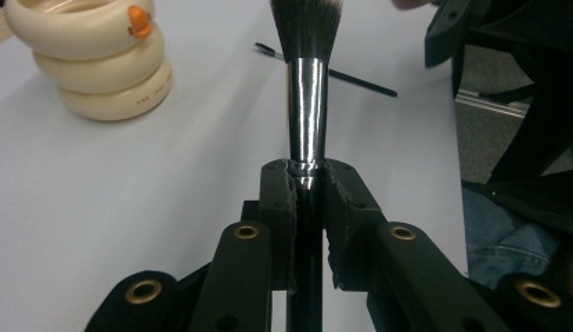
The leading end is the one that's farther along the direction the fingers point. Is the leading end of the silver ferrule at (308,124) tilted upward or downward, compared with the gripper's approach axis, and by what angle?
73° upward
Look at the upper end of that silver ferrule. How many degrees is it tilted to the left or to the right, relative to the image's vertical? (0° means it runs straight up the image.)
2° to the left
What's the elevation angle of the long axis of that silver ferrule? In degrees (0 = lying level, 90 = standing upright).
34°
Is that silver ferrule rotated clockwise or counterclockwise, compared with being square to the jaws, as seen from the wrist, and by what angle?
2° counterclockwise
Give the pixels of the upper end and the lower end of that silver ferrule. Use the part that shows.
(306,58) and (310,187)
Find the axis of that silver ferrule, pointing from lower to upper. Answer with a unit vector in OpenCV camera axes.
[-0.03, -1.00, 0.00]
